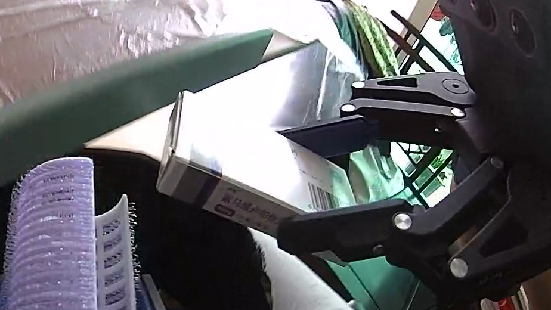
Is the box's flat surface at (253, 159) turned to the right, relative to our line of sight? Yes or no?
yes
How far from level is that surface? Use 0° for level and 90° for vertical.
11 degrees
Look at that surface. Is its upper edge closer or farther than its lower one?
farther
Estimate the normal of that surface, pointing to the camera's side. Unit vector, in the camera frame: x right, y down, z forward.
[0.57, -0.68, -0.46]
